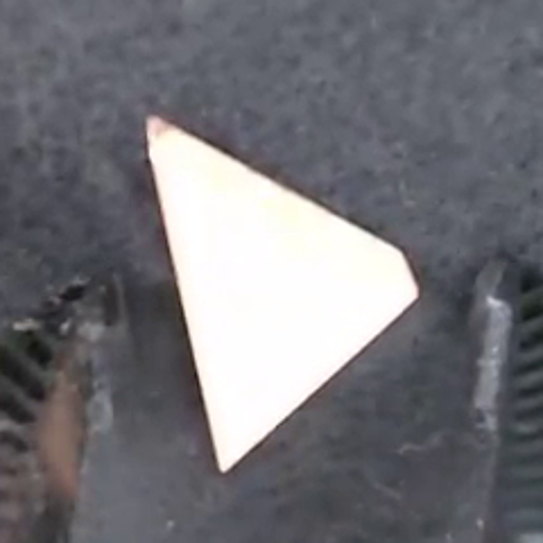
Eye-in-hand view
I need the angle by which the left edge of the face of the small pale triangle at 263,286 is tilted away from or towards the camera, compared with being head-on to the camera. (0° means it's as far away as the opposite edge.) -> 3° towards the camera
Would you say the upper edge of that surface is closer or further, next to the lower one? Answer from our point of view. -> closer
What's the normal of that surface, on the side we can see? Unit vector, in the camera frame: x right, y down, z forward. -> x=0.05, y=0.57, z=-0.82
